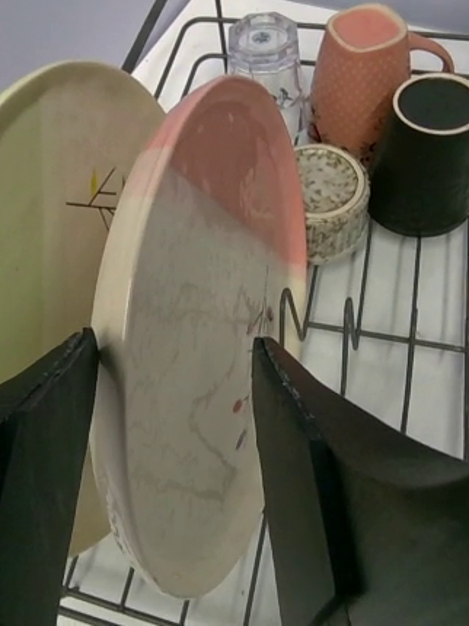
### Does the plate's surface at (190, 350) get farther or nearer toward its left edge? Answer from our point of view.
nearer

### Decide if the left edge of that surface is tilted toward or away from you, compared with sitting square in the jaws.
toward me

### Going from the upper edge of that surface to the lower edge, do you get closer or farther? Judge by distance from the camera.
farther

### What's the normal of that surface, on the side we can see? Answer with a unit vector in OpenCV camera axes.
x=0.94, y=0.07, z=-0.33

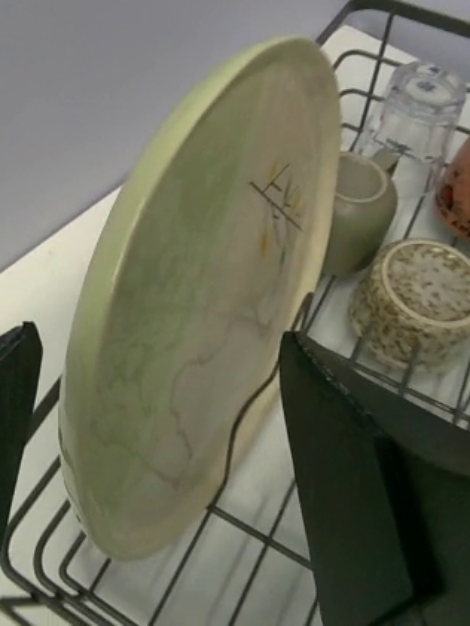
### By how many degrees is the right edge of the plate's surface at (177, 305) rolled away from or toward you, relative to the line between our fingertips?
away from me by 60 deg

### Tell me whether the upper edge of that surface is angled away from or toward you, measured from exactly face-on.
toward me

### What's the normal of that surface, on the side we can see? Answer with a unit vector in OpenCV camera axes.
x=0.89, y=0.30, z=-0.34

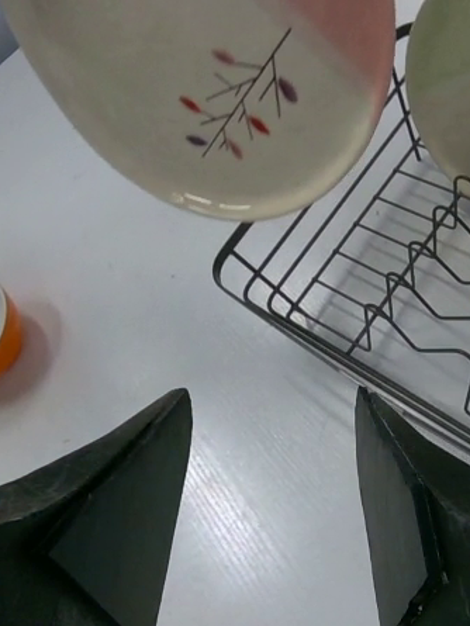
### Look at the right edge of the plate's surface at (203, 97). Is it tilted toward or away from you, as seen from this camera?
toward me

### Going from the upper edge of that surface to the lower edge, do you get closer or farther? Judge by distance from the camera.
farther

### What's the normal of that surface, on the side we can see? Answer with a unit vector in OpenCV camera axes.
x=-0.40, y=0.65, z=-0.65

